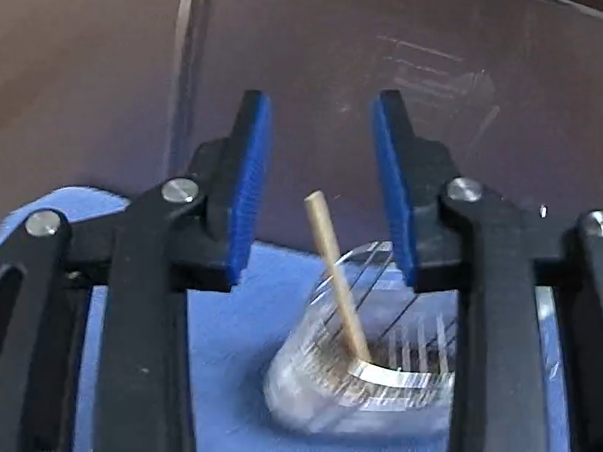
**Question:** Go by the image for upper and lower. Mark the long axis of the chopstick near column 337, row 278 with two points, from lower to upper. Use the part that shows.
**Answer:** column 364, row 364 and column 312, row 191

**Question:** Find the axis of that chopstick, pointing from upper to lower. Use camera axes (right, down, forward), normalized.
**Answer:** x=0.24, y=0.88, z=0.42

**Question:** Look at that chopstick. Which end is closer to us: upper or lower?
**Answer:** Upper.

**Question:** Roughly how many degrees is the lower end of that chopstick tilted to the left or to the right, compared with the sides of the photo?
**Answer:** 17 degrees right.

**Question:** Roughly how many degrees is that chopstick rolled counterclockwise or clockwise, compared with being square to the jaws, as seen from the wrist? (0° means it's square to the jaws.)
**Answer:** 15 degrees CCW.

